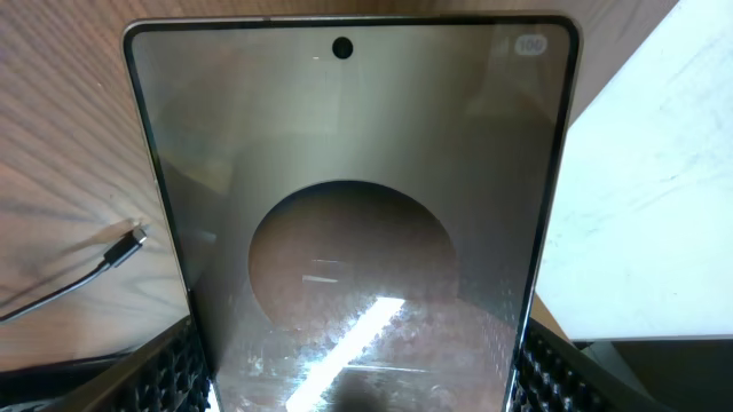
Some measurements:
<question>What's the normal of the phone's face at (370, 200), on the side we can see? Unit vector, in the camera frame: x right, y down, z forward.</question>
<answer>[-0.06, 0.35, -0.93]</answer>
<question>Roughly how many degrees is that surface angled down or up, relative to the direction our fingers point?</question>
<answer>5 degrees up</answer>
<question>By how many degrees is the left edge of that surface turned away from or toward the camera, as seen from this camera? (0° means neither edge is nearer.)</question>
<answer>3 degrees away from the camera</answer>
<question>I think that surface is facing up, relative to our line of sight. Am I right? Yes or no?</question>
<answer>no</answer>
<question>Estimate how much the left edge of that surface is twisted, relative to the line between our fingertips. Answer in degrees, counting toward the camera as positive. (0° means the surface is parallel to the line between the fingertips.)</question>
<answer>-3</answer>
